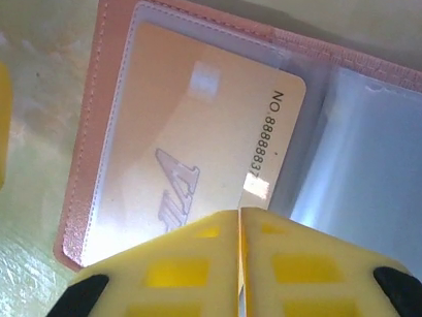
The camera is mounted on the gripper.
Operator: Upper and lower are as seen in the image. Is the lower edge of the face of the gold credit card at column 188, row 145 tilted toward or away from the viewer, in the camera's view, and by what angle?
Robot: Away from the viewer by 17°.
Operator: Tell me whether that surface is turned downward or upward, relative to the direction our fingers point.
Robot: Upward.
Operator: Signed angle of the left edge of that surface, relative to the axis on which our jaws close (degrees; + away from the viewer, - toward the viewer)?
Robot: 23
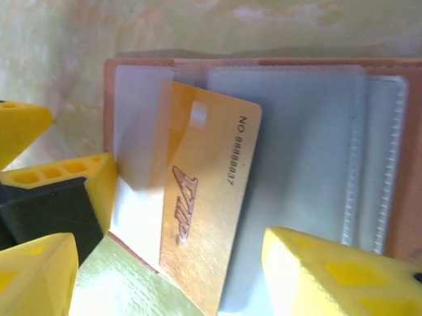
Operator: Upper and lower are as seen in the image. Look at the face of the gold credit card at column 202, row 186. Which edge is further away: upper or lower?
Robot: The lower edge.
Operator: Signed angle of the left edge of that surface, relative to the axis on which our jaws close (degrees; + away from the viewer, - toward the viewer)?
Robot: 48
